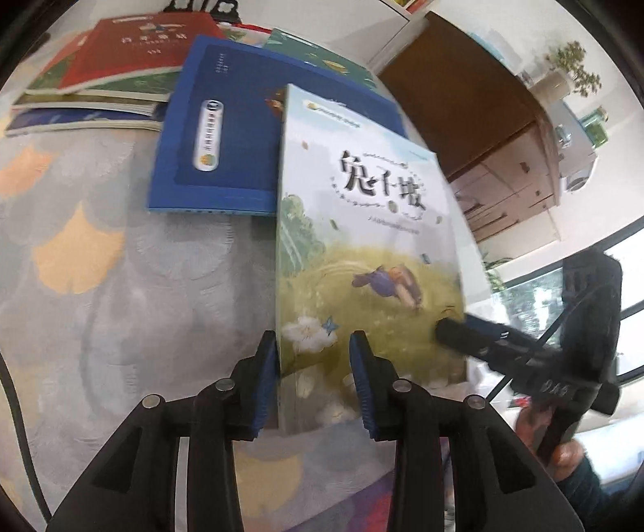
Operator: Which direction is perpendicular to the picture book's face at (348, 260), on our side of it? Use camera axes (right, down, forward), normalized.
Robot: [0.50, -0.20, -0.84]
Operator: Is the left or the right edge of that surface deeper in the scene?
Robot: Right
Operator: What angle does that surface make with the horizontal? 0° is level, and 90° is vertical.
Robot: 8 degrees
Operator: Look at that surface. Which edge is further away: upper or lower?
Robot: Upper
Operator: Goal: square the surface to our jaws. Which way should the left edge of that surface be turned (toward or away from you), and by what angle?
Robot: Turn it away from me by 28 degrees
